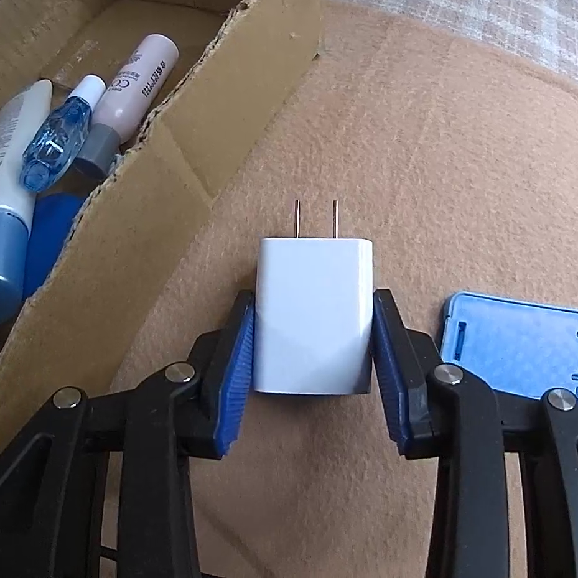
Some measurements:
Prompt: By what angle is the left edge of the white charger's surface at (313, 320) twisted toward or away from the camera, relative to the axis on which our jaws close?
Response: away from the camera by 3 deg

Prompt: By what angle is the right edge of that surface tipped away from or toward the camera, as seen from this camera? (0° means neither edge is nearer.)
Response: toward the camera by 3 deg

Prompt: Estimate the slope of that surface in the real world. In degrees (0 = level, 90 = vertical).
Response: 6 deg

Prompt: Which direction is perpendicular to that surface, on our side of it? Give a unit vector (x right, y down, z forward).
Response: (-0.11, -0.10, -0.99)

